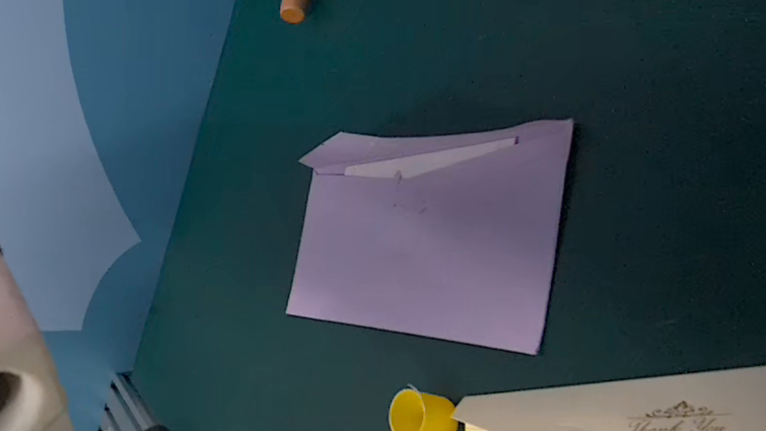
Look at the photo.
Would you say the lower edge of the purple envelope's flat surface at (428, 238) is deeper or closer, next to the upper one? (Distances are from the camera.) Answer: Closer
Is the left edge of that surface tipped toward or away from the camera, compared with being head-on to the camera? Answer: Away
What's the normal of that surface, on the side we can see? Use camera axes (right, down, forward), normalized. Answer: x=-0.75, y=-0.24, z=-0.62
